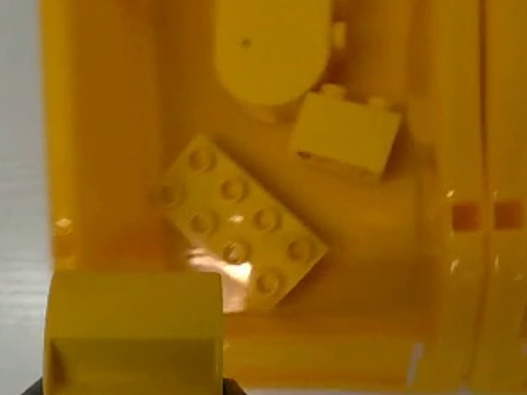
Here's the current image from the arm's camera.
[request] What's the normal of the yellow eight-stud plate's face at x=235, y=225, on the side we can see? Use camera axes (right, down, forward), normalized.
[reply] [-0.08, -0.11, -0.99]
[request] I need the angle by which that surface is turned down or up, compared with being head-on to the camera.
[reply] 4 degrees up
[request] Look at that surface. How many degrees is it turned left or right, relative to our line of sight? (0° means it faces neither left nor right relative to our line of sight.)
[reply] 7 degrees left
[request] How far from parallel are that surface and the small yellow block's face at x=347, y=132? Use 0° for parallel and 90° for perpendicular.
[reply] 6 degrees
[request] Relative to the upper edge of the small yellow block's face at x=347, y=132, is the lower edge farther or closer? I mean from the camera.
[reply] Closer
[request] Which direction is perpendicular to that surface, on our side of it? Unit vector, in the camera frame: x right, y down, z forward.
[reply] [-0.19, -0.09, -0.98]
